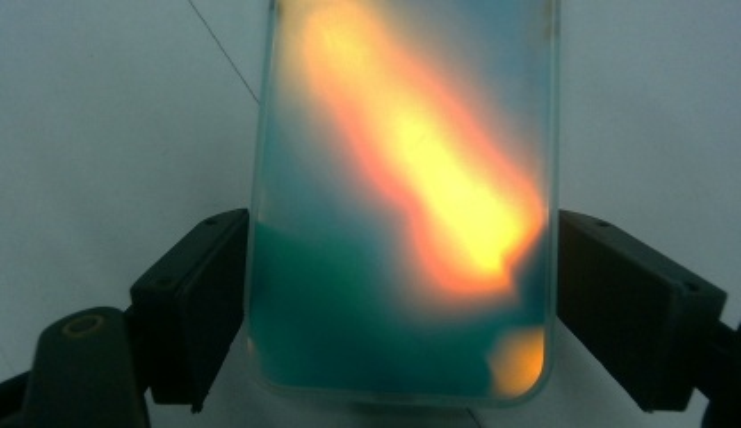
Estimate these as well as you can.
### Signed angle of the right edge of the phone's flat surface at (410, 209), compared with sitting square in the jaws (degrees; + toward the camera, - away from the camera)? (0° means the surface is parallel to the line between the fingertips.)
1

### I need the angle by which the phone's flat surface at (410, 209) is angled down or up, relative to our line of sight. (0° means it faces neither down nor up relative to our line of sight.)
7° up.

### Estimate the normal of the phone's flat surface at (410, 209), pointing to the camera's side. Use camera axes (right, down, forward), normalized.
(0.00, -0.11, -0.99)

